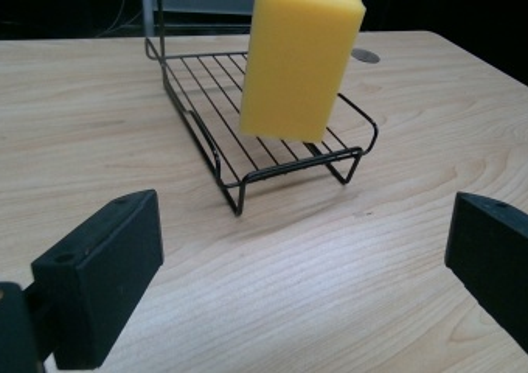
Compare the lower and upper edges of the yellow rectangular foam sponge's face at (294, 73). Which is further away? lower
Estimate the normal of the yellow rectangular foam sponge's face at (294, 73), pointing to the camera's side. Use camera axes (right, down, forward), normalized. (0.05, 0.69, -0.72)
